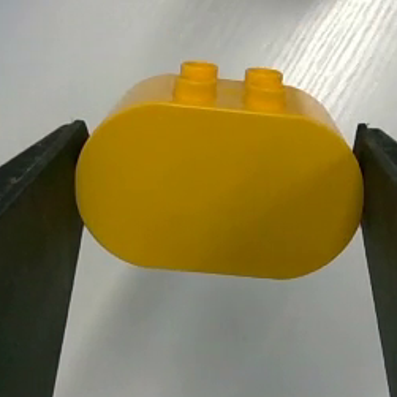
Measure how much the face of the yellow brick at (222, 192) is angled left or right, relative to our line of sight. 3 deg left
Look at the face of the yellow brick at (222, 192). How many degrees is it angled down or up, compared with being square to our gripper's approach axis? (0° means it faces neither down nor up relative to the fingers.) 39 deg up
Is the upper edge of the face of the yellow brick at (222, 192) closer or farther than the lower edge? closer
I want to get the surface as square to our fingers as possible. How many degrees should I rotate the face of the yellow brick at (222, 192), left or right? turn it 1 deg right
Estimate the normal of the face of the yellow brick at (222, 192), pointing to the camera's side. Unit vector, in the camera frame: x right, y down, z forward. [-0.08, 0.38, -0.92]
